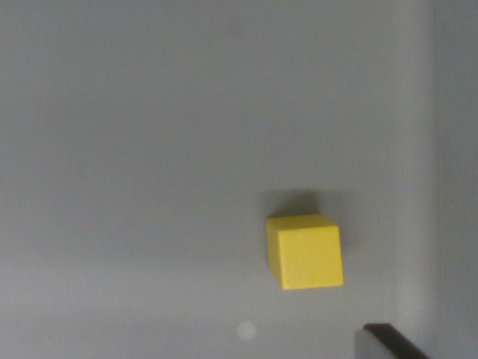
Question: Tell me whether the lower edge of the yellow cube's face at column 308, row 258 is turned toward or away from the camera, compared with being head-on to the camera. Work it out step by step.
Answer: Normal (right, down, forward): [0.16, 0.13, -0.98]
Result: Away.

